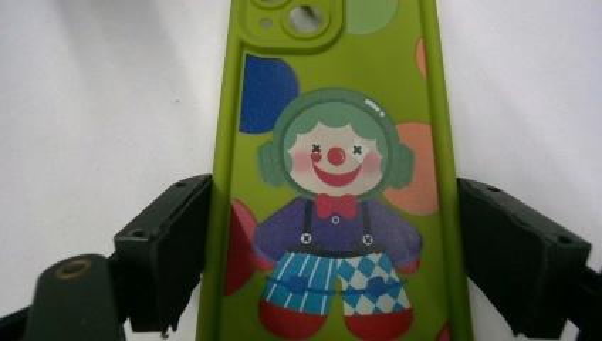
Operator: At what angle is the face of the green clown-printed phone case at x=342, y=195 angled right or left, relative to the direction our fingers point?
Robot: 1 deg left
